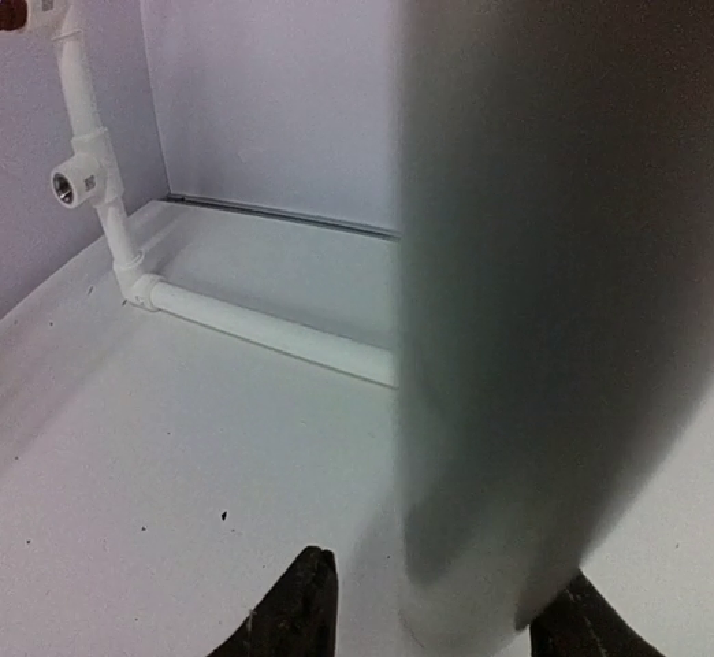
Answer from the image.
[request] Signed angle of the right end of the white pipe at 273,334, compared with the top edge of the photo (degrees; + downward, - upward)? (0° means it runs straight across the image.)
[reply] 18
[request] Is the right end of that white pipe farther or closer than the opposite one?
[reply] Closer
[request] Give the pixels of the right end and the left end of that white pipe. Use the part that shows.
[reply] 397,372 and 150,293
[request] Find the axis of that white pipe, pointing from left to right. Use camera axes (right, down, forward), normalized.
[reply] x=0.92, y=0.27, z=-0.29
